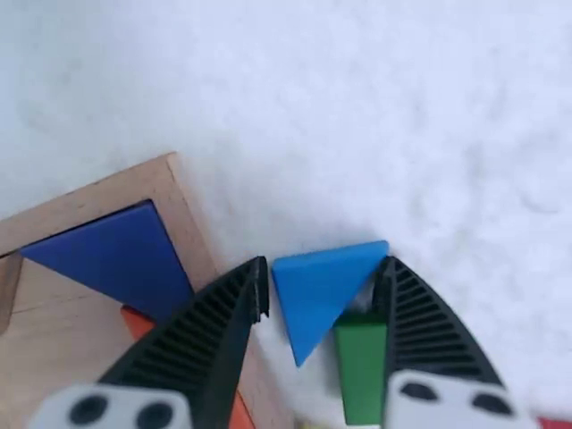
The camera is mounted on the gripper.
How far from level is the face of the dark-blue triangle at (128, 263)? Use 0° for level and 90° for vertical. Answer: 4°
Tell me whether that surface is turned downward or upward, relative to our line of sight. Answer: Down
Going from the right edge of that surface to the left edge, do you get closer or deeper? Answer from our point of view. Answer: Deeper
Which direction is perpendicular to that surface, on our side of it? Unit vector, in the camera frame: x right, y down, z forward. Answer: [-0.09, 0.28, -0.96]
